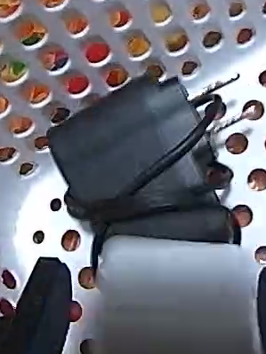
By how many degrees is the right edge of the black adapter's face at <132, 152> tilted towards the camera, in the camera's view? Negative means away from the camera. 17
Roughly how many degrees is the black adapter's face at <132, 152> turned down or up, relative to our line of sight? 14° up
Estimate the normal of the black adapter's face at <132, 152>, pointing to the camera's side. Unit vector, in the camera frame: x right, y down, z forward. x=-0.28, y=-0.19, z=-0.94
